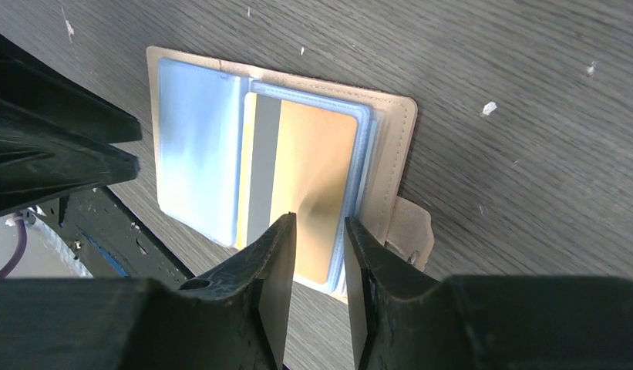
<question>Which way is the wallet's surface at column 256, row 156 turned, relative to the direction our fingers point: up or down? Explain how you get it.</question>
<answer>Normal (right, down, forward): (-0.53, 0.26, -0.81)
Fingers: (0.02, -0.77, 0.64)
Result: up</answer>
